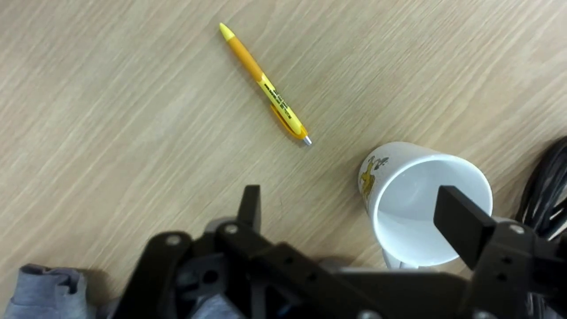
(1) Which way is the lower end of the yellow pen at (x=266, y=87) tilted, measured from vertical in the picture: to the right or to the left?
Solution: right
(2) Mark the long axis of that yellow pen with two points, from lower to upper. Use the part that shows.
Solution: (x=308, y=146) and (x=220, y=23)
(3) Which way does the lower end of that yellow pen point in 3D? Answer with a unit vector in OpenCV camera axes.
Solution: (0.58, 0.77, 0.25)
